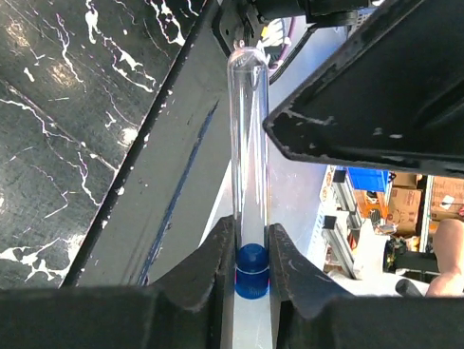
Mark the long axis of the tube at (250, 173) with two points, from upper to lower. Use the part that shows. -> (247, 47) and (253, 298)
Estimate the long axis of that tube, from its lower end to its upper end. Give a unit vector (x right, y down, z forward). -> [-0.04, -0.94, -0.34]
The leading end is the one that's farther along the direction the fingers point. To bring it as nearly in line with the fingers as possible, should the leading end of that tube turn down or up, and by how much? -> Turn it 61 deg down.
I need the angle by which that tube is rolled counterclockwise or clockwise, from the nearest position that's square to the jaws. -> 2 deg counterclockwise.
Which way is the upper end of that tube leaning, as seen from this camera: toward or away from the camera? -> Toward.
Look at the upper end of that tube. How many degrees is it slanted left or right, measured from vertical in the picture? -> 1 deg left.
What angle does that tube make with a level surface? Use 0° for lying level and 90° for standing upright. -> 5 deg.
